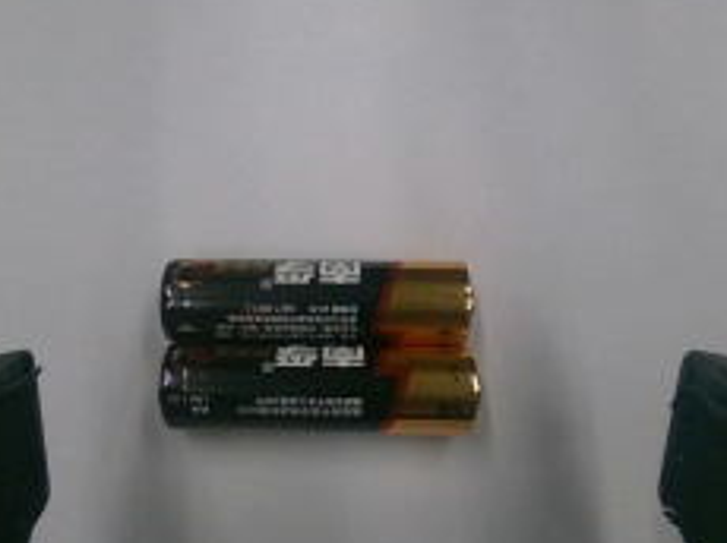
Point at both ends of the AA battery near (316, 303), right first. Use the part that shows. (472, 308) and (162, 298)
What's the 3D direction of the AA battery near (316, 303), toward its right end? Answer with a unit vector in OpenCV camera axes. [1.00, 0.03, 0.04]
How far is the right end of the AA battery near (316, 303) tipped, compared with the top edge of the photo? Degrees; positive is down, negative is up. 2
